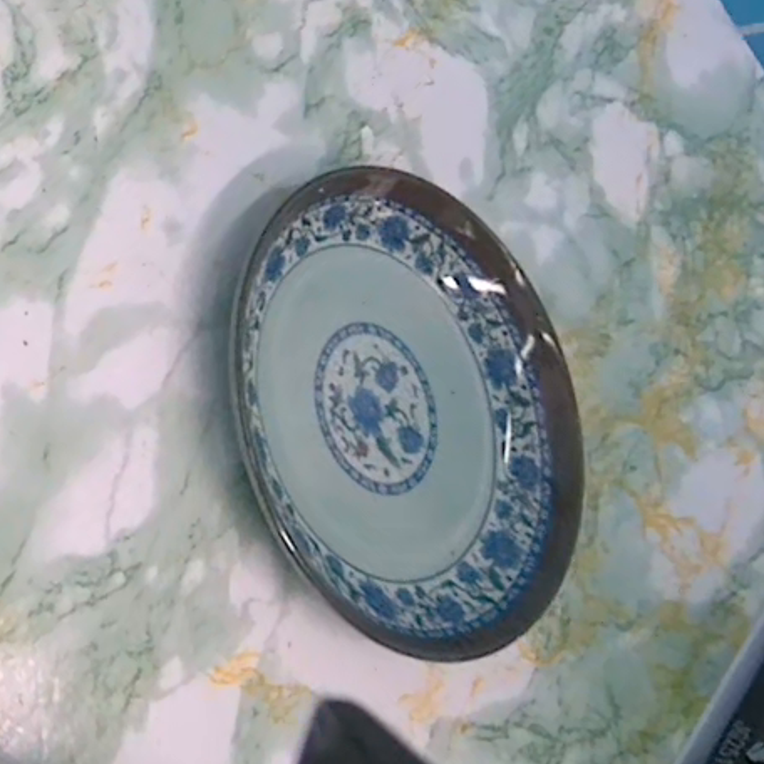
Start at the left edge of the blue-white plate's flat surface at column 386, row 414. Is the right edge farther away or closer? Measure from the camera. farther away
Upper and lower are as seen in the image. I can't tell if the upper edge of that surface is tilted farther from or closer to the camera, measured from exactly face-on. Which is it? farther from the camera
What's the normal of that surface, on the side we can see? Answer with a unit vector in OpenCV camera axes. [0.74, -0.12, -0.66]
